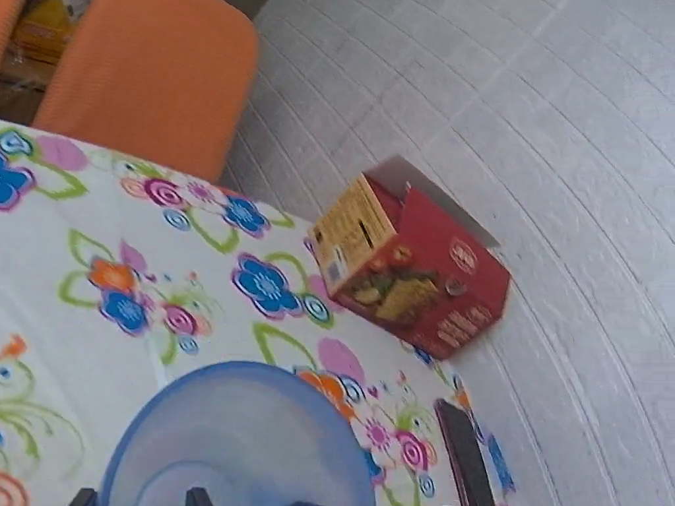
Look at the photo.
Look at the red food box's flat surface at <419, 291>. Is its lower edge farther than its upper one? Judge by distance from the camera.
yes
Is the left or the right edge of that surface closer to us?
left
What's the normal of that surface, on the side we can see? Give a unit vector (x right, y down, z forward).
[0.23, 0.61, -0.75]
